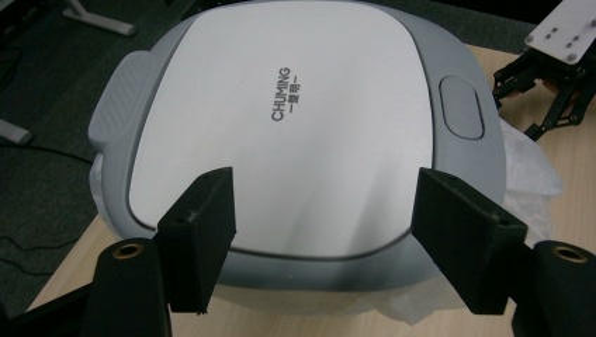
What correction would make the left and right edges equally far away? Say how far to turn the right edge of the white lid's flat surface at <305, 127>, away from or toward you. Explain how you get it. Normal (right, down, forward): x=-0.07, y=-0.46, z=-0.88
Result: turn it 3 degrees away from me
